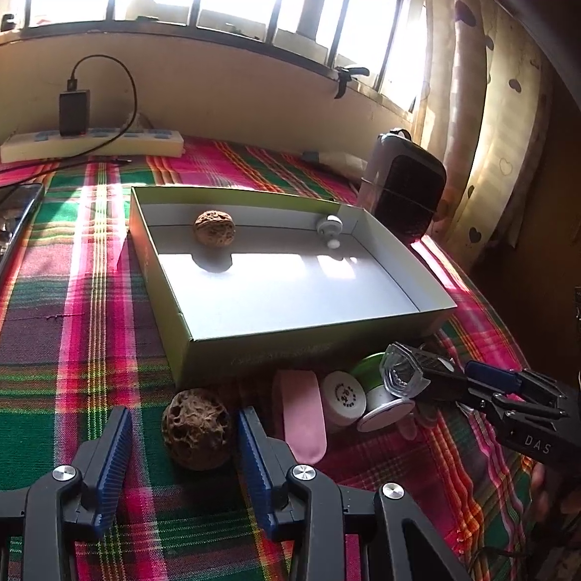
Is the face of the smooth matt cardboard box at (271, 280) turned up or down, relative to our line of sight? up
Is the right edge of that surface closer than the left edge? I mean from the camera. no
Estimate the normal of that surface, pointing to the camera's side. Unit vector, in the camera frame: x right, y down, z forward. [0.38, -0.72, -0.58]
